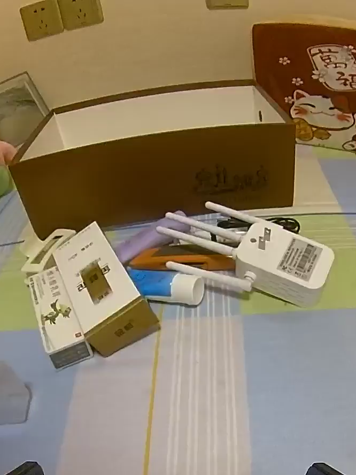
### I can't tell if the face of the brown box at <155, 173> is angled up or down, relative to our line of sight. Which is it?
down

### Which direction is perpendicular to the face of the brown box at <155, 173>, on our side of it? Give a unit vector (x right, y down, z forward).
x=0.03, y=0.58, z=-0.81

